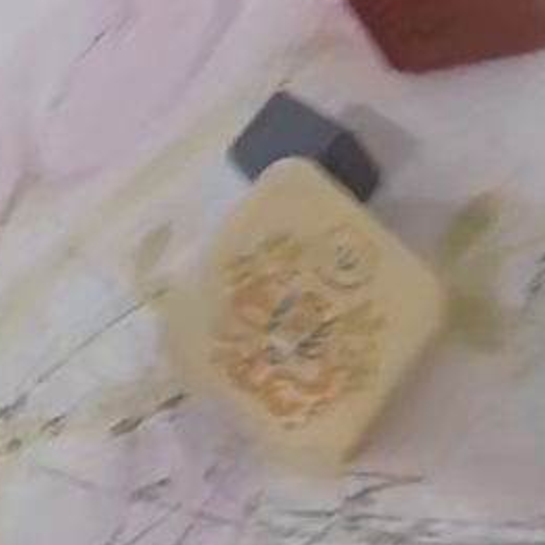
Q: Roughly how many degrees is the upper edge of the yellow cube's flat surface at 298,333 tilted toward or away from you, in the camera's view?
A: 2 deg away
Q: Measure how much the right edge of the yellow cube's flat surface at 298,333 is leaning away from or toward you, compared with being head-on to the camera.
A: 4 deg away
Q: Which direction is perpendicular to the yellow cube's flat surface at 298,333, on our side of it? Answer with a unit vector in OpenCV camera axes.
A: [0.05, -0.08, -1.00]
